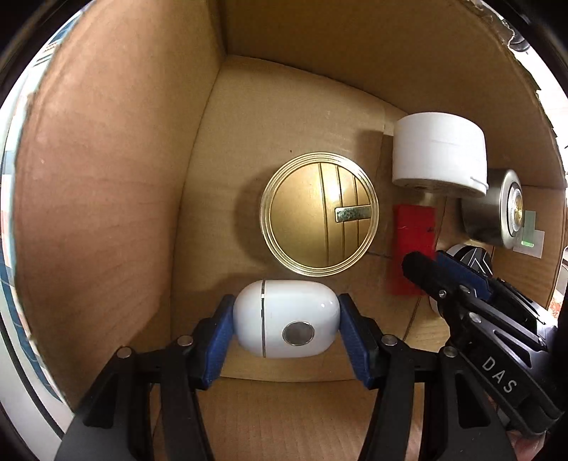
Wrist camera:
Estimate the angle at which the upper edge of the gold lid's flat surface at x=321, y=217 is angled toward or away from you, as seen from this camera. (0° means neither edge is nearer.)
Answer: 7 deg toward me
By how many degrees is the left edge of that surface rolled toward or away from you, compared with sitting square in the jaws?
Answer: 6 deg toward me
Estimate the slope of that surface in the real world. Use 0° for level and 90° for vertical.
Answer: 3 deg
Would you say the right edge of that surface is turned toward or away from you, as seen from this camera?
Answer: away from me
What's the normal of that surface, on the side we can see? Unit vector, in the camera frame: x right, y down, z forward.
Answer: x=0.12, y=0.17, z=-0.98
